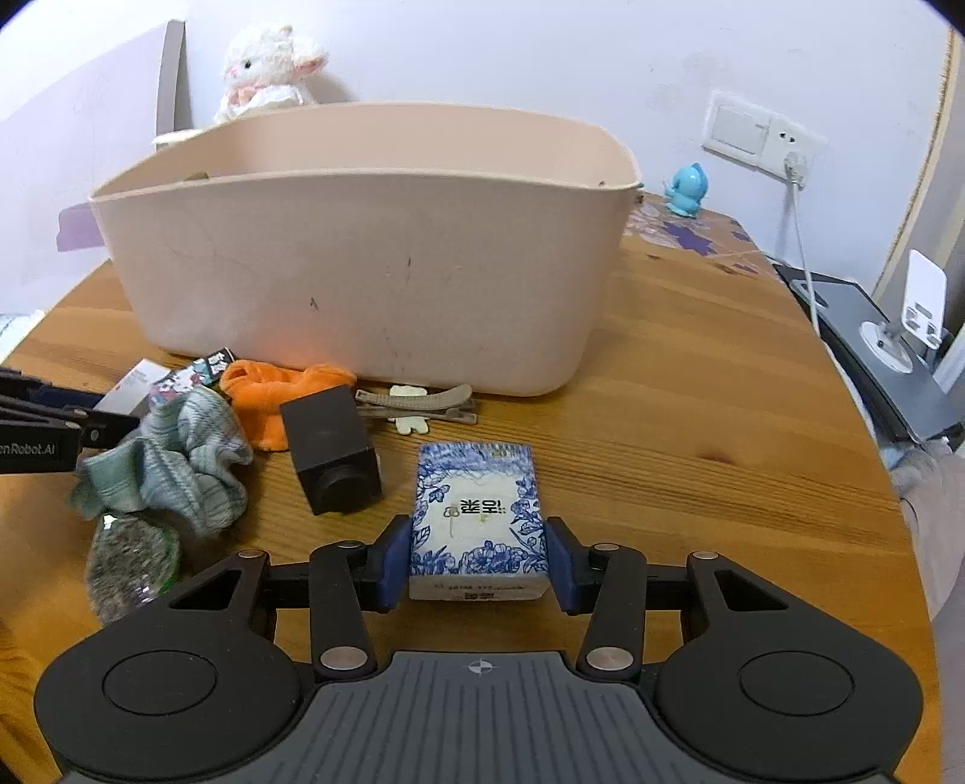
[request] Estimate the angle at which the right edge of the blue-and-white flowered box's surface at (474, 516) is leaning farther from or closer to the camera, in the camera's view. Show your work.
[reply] Normal (right, down, forward): [0.05, -0.78, -0.62]
Result: farther by 3 degrees
